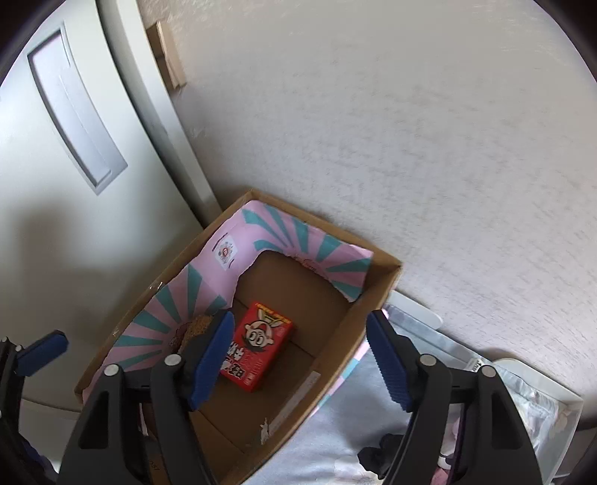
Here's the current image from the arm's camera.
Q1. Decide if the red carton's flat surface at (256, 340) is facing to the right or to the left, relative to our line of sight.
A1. To the left.

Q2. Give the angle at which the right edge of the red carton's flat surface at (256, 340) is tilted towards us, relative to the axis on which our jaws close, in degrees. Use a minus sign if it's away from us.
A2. 9

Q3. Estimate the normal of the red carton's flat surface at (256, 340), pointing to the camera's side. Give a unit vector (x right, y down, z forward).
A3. x=-0.15, y=-0.44, z=-0.89

